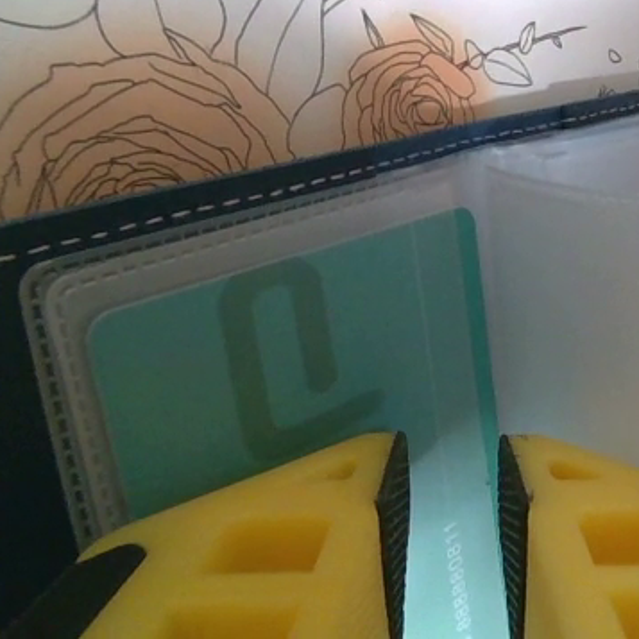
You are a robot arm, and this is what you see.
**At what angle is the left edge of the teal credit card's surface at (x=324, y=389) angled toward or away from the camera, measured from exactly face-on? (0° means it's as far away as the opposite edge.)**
34 degrees toward.

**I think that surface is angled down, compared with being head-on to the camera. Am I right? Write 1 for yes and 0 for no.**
1

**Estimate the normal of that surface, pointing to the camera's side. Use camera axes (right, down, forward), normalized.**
[0.53, 0.20, -0.83]

